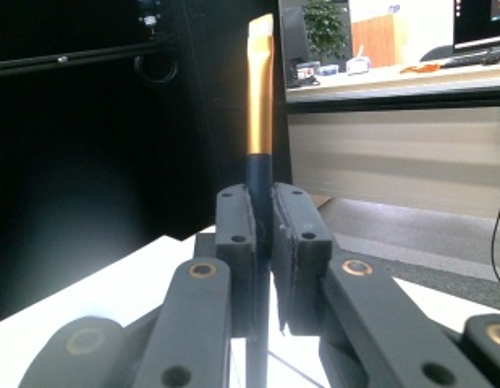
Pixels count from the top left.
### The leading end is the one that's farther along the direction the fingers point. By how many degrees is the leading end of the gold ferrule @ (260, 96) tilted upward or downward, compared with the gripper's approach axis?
Upward by 73 degrees.

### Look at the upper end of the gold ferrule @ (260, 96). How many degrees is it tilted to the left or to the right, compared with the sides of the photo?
To the right by 1 degree.

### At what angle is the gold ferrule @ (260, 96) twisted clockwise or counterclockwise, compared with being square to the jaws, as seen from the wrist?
Clockwise by 1 degree.

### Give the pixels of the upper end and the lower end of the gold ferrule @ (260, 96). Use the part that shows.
(261, 36) and (259, 152)

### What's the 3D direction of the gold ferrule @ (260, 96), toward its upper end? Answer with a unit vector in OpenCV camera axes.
(0.02, -1.00, -0.01)

